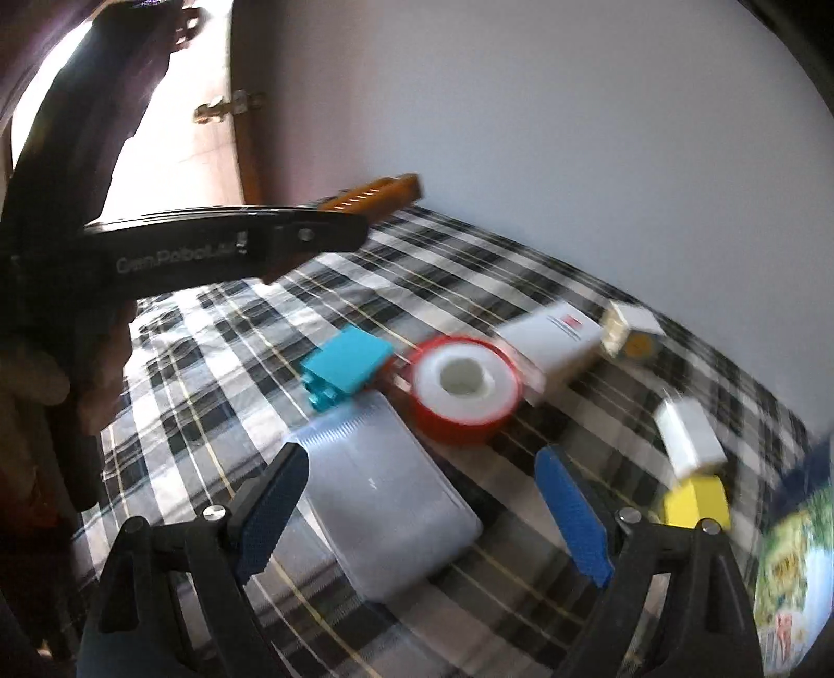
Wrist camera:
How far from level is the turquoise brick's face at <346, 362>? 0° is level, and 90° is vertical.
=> 5°
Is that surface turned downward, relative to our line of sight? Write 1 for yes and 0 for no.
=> 0
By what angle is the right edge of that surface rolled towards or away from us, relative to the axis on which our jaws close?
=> 1° away
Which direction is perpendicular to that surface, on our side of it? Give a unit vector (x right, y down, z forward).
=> [0.02, -0.70, -0.71]
